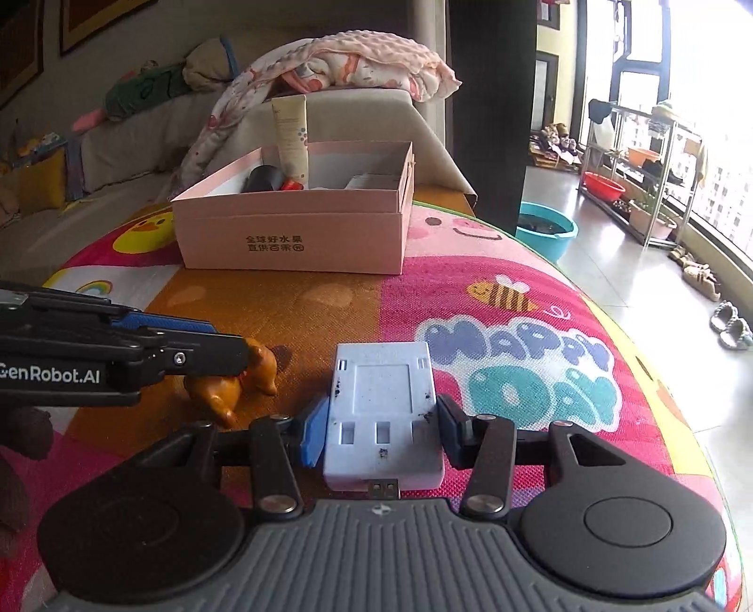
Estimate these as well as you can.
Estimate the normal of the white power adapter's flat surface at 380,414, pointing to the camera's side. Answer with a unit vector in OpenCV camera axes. x=-0.05, y=-0.79, z=-0.61
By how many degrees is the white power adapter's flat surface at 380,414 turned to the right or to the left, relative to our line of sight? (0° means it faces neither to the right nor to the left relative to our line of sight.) 3° to the left
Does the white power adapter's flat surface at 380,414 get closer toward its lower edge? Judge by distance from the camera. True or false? True
